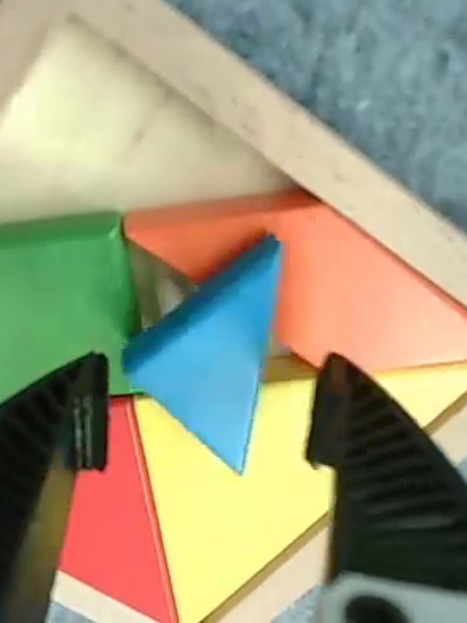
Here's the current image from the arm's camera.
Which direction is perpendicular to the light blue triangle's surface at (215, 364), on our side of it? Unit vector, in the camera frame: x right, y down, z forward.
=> [0.25, 0.38, -0.89]
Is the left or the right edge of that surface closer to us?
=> left
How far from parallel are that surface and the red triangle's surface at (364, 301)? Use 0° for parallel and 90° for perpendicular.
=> 13°
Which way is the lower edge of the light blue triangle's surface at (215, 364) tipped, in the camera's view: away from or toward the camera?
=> away
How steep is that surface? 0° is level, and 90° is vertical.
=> 13°
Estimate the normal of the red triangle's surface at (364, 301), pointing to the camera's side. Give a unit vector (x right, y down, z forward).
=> [0.06, 0.51, -0.86]
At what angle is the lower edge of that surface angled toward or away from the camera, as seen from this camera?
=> 30° away
